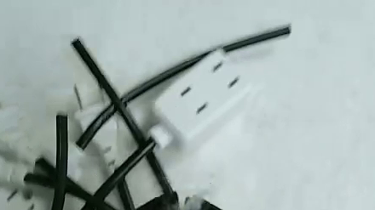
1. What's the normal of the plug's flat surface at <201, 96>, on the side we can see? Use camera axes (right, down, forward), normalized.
[0.01, -0.41, -0.91]
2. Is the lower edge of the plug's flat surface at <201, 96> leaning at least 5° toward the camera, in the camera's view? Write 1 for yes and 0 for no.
1
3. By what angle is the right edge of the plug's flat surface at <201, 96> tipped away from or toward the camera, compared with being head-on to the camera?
Away by 3°
